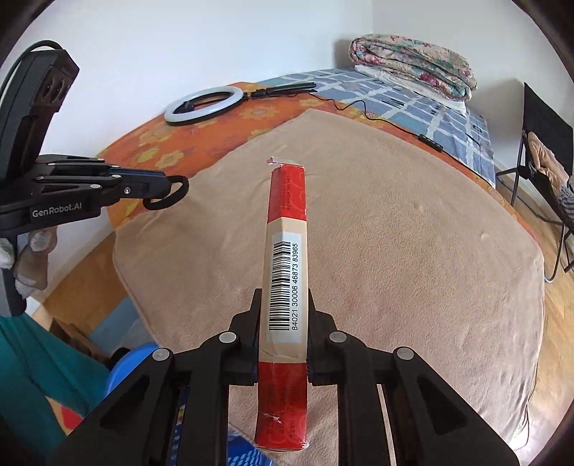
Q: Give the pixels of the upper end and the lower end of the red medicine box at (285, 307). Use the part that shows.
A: (286, 159) and (282, 451)
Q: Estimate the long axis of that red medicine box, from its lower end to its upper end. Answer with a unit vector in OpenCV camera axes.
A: (0.01, -0.89, 0.45)
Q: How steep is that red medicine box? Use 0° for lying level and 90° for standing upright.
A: 9°
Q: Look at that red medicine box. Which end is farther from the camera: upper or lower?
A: Upper
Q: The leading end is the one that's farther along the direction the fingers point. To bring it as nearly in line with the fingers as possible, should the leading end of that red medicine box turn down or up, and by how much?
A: Turn it down by 50°
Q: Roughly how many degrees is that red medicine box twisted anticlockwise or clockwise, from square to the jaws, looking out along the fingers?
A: Clockwise by 1°
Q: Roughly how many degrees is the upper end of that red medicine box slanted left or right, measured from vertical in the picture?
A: Right by 1°
